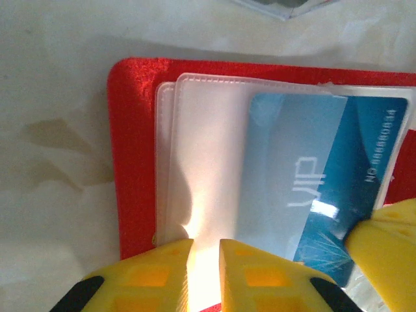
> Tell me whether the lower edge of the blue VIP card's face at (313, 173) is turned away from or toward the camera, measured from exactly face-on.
away
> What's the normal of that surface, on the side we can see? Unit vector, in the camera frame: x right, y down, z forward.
(0.04, 0.41, -0.91)
